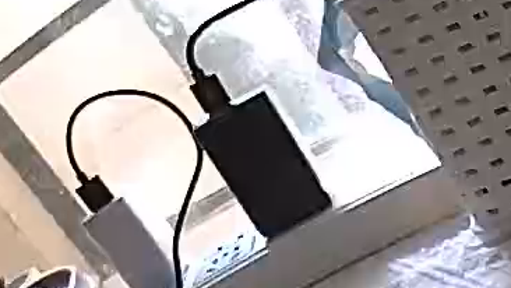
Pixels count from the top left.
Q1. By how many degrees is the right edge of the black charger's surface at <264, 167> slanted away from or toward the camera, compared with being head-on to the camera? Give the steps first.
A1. Normal (right, down, forward): (-0.07, 0.07, -0.99)
Result: Toward the camera by 4 degrees

